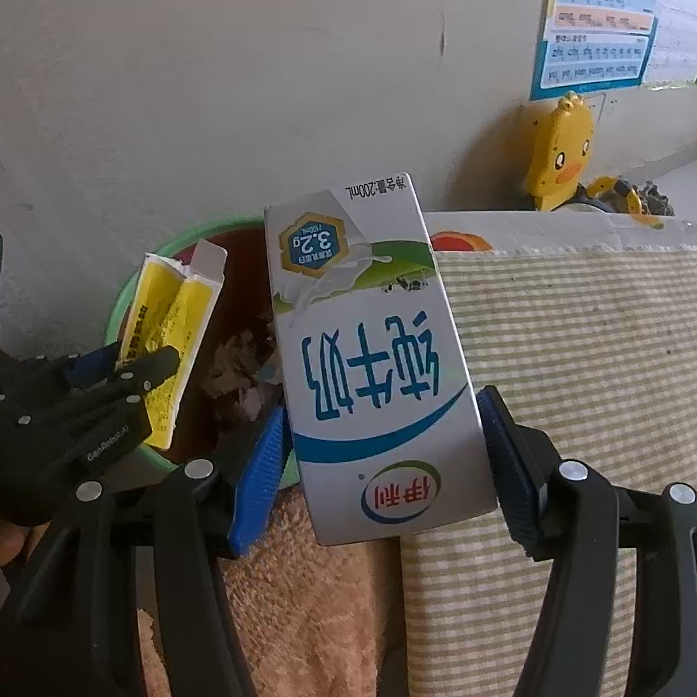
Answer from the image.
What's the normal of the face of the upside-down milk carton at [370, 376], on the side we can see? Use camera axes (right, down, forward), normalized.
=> x=-0.16, y=-0.22, z=-0.96
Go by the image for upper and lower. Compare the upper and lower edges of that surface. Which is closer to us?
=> Lower
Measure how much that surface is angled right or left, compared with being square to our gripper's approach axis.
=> 5° left
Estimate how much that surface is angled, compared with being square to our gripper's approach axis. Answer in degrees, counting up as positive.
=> 35
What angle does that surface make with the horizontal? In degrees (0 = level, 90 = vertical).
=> 14°
